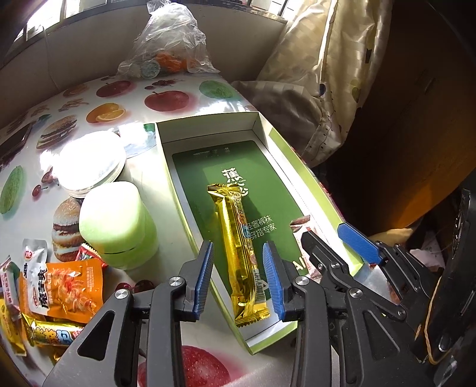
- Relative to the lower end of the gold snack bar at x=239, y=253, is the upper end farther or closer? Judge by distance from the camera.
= farther
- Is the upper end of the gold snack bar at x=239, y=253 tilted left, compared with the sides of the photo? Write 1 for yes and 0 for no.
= 1
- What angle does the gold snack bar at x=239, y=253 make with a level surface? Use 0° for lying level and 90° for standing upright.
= 1°
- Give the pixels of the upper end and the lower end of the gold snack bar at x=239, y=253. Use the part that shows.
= x=225, y=181 and x=254, y=324
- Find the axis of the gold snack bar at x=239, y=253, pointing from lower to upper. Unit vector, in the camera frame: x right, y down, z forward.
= [-0.19, -0.85, 0.49]
